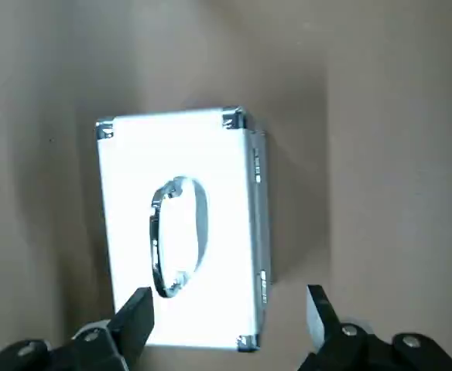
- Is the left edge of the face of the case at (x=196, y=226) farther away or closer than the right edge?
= farther away
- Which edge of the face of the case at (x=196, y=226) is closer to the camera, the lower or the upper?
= the upper edge
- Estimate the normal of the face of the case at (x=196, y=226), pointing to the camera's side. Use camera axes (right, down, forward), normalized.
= x=-0.19, y=0.11, z=-0.98
